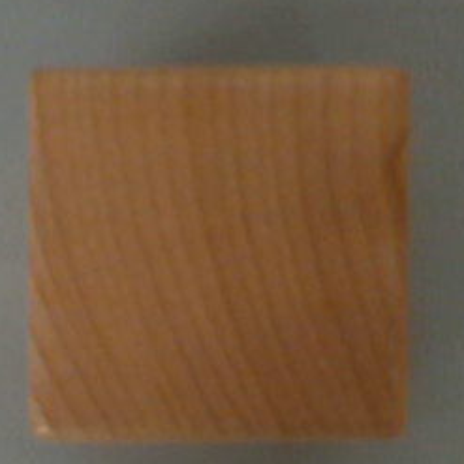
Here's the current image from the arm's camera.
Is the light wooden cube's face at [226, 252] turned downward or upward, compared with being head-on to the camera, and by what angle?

Upward by 3°.

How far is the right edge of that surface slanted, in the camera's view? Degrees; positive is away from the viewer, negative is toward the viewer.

4

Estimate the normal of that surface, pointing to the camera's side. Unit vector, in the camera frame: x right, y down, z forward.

[0.07, -0.07, -0.99]

